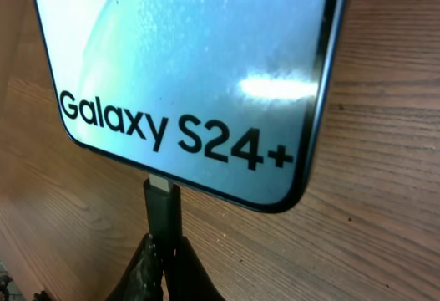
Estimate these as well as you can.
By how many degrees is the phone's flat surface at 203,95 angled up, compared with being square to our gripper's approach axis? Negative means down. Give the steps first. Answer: Normal (right, down, forward): [-0.40, 0.34, -0.85]
Fingers: [-0.15, -0.42, 0.90]
Result: 1
